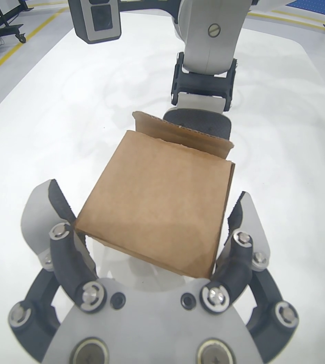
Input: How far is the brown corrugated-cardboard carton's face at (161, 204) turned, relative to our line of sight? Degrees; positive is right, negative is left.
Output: 5
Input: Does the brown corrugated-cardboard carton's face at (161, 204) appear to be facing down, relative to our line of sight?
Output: no
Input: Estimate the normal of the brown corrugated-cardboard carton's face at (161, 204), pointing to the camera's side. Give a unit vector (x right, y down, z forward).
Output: (0.08, -0.46, -0.88)
